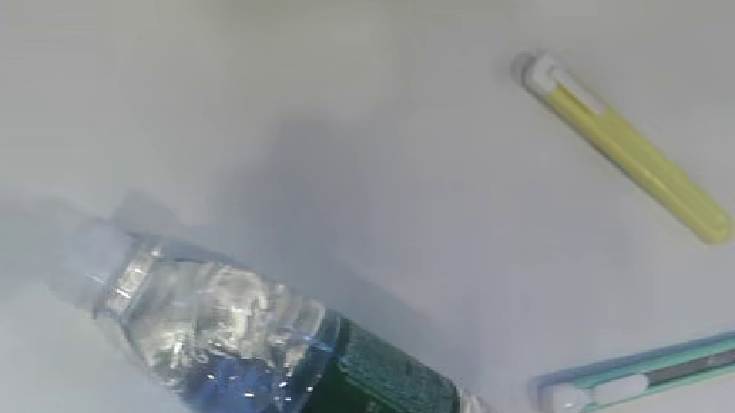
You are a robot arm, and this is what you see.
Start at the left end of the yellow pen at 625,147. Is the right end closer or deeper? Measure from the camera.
Deeper
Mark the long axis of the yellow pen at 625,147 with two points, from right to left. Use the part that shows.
729,237 and 527,63
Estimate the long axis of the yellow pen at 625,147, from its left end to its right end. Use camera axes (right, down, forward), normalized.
(0.78, 0.59, 0.23)
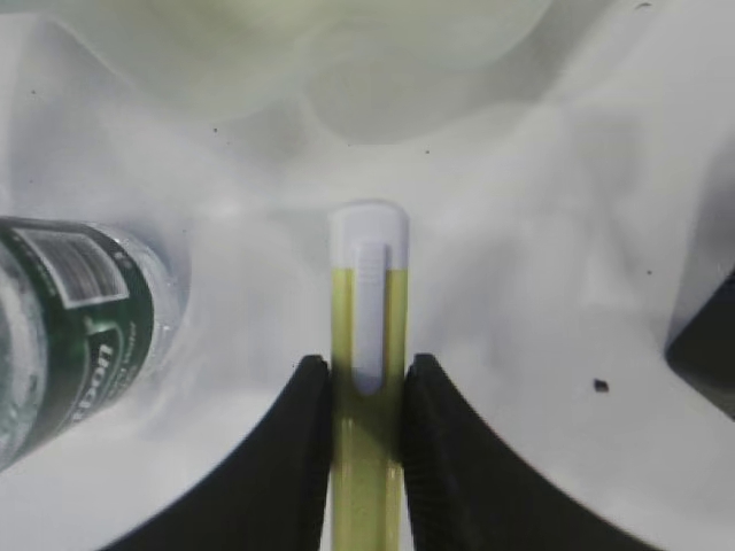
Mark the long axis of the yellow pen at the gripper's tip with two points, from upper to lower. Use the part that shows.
372,201 and 365,550
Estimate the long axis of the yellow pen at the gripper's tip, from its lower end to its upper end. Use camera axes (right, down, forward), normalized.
(0.02, -1.00, -0.01)
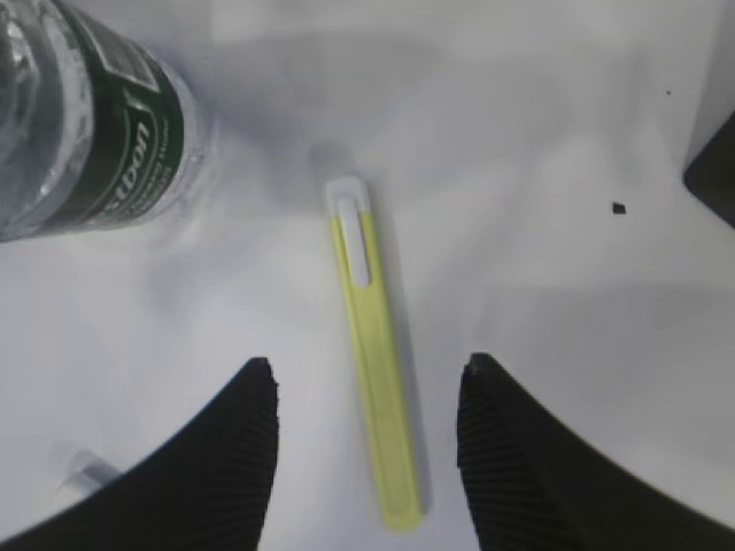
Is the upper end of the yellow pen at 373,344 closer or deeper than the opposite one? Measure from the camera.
Closer
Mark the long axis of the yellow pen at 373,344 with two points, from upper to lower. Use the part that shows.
343,177 and 407,530
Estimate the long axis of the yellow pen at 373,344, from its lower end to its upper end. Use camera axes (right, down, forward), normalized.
(-0.17, -0.97, -0.18)
